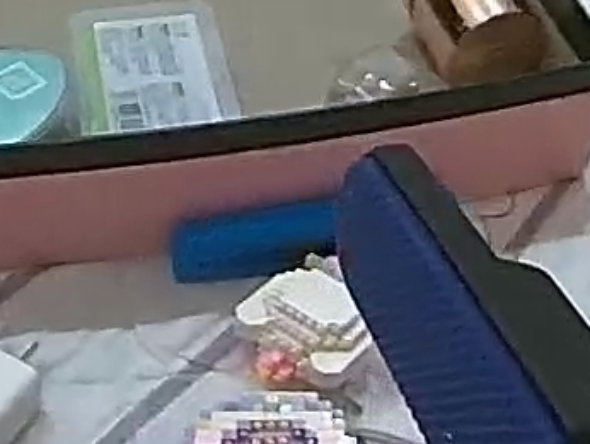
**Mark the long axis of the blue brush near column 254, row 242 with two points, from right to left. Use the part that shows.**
column 340, row 223 and column 167, row 259

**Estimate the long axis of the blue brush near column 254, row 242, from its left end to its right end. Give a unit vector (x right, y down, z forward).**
(0.96, -0.19, 0.19)

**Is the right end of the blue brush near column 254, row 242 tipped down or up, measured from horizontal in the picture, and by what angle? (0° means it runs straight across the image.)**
12 degrees up.

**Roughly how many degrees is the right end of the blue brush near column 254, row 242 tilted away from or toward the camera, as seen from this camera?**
9 degrees away.

